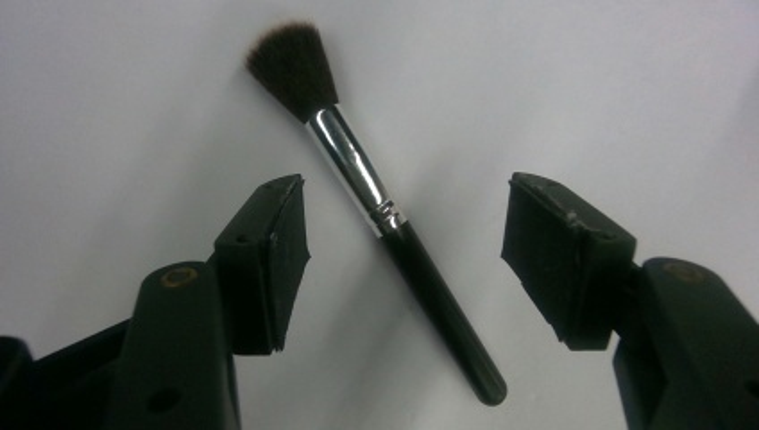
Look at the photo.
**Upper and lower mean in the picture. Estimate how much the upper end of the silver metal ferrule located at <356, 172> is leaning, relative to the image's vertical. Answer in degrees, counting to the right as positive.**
-32

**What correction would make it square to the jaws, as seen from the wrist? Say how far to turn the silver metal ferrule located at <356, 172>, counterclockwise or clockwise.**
turn it 33 degrees clockwise

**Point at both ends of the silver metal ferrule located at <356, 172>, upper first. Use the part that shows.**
<318, 111> and <392, 231>

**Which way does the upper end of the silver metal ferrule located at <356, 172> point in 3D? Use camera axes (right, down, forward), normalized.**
[-0.52, -0.85, -0.09]

